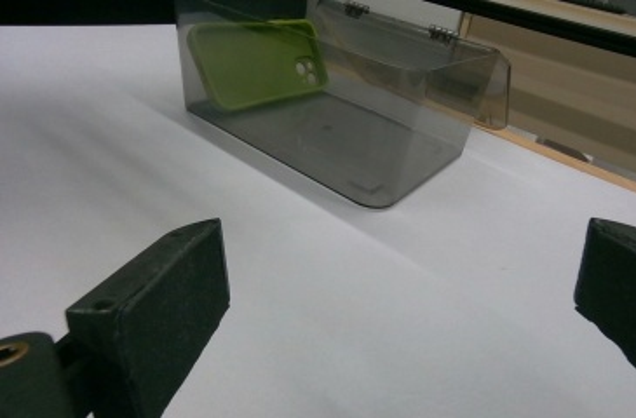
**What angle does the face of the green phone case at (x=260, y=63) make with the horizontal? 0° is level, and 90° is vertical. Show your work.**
Normal (right, down, forward): x=-0.66, y=0.38, z=-0.65
Up: x=0.10, y=-0.81, z=-0.58
Result: 90°.

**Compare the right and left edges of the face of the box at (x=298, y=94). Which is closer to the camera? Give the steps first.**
Normal (right, down, forward): x=-0.65, y=0.39, z=-0.65
Result: The right edge.

